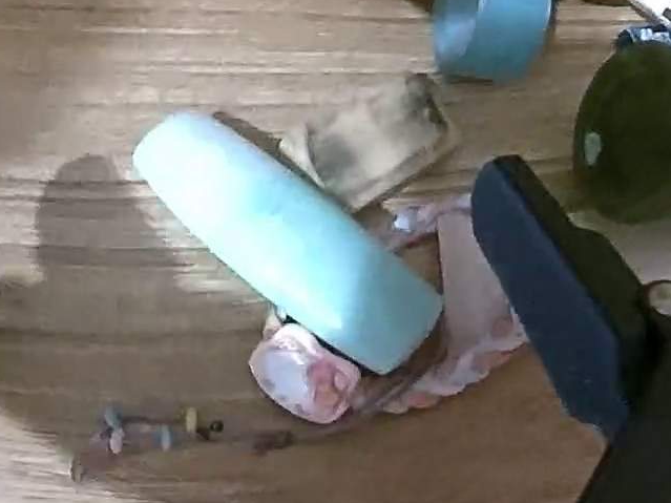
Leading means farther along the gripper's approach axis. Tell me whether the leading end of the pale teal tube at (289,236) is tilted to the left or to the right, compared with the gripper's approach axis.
left
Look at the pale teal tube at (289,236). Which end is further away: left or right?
left
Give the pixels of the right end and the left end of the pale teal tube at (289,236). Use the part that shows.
(418,350) and (164,115)
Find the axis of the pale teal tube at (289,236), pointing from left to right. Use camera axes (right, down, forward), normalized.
[0.72, 0.66, -0.19]
